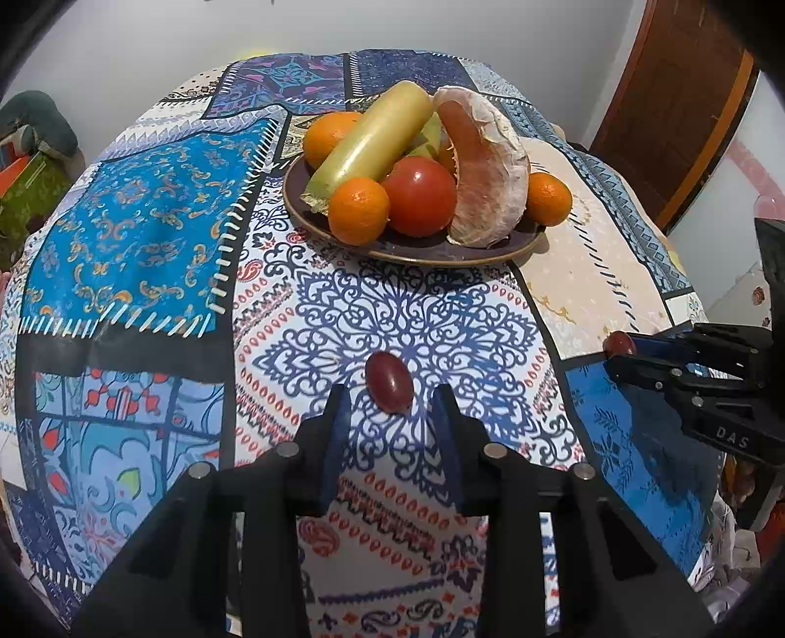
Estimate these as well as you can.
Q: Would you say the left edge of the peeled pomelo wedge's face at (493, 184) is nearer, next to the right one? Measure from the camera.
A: Nope
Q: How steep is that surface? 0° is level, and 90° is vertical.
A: 70 degrees
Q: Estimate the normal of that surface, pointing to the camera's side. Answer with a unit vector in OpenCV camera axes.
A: (-0.68, 0.28, -0.68)
